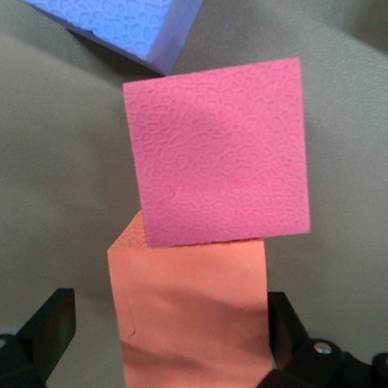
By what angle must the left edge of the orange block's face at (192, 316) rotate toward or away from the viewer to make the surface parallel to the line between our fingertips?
turn it 1 degree toward the viewer
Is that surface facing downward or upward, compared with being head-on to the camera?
downward
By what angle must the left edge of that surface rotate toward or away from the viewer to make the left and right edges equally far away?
turn it 1 degree toward the viewer
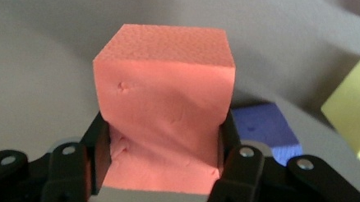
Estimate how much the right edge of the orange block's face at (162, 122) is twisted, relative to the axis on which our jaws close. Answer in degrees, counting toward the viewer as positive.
2
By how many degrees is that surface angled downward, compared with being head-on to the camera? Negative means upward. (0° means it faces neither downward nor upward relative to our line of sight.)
39
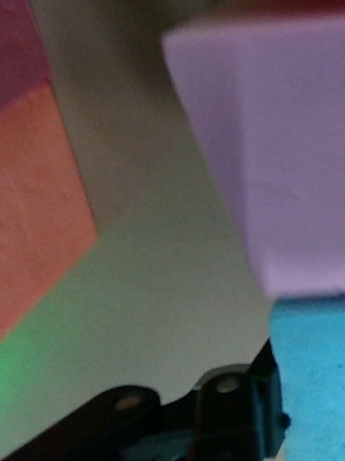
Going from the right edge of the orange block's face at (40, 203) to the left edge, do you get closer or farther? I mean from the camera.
closer
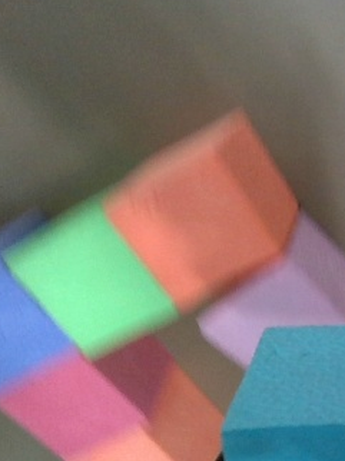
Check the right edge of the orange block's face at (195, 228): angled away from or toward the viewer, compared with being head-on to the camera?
toward the viewer
